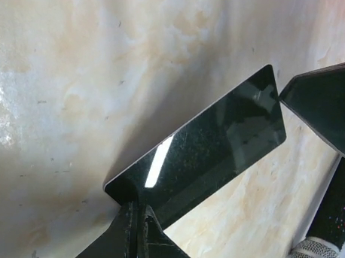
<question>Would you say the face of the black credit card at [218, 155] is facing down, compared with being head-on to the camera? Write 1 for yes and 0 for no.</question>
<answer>1</answer>
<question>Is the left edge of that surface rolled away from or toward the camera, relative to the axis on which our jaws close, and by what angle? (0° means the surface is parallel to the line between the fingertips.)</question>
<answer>18 degrees toward</answer>
